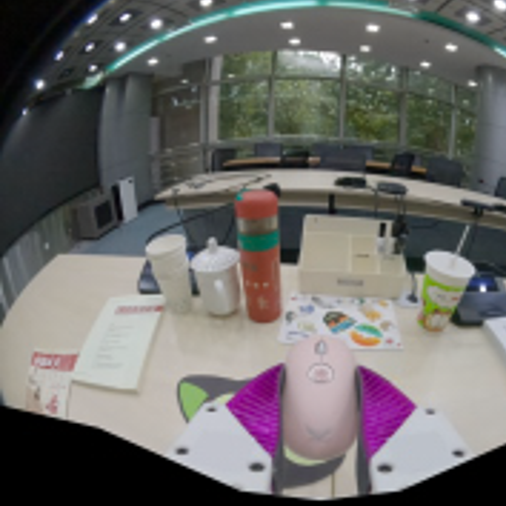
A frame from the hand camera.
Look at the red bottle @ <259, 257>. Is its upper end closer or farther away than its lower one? Closer.
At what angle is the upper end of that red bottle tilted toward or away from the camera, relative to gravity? Away by 4 deg.
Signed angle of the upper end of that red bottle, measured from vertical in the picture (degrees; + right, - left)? -4
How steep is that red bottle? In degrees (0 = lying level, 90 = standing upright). 86 deg.
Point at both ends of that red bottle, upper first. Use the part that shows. <255, 191> and <265, 322>
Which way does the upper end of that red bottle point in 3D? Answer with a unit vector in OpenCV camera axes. x=-0.08, y=-0.92, z=-0.37
